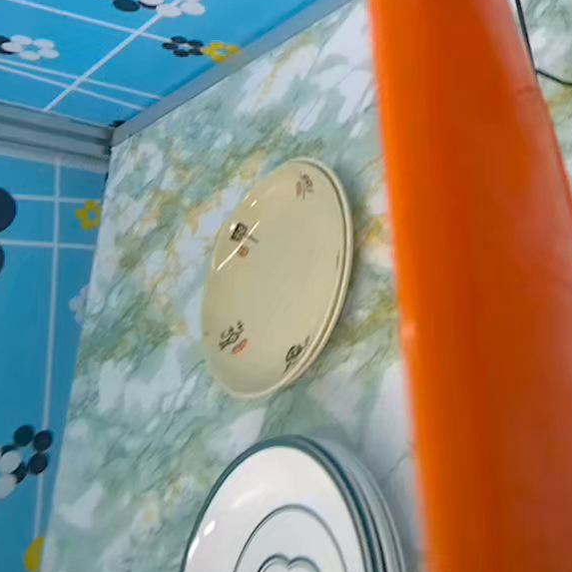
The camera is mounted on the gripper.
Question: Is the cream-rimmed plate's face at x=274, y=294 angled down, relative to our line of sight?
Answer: no

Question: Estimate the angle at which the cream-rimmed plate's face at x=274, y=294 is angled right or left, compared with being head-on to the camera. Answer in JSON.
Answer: {"direction": "left", "degrees": 49}

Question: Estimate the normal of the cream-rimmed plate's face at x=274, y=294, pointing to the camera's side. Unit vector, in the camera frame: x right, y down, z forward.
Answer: (-0.74, -0.15, -0.65)

